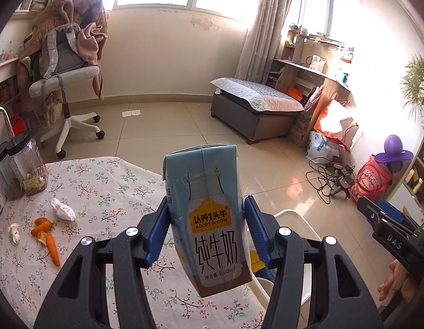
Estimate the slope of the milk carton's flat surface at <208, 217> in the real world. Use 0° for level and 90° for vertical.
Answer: 49 deg
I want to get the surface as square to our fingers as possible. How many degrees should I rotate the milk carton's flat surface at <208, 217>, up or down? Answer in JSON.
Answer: {"turn": "down", "degrees": 18}
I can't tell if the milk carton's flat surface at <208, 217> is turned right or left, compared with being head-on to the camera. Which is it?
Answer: Right
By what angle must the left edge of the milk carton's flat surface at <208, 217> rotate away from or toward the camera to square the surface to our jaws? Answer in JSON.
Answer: {"turn": "away", "degrees": 9}
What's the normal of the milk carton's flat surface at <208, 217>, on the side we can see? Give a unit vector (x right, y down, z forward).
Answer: [0.19, -0.02, -0.98]
